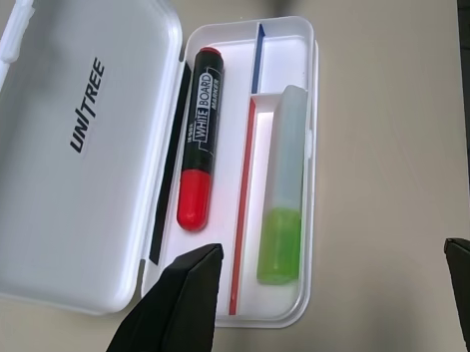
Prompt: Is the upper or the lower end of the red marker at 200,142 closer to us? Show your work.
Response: Ends: lower 191,230; upper 210,47
Axis, upper to lower (right, down, forward): x=-0.07, y=0.88, z=-0.46
Result: Lower

